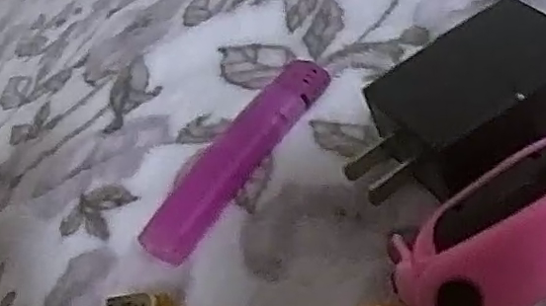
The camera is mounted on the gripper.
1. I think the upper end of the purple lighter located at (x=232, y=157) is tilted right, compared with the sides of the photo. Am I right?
Yes
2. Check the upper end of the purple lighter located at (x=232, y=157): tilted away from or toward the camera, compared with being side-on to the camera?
Away
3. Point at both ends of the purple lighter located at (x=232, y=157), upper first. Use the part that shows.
(x=319, y=62) and (x=154, y=260)
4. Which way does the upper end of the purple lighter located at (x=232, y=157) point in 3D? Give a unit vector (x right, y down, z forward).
x=0.60, y=-0.70, z=0.39
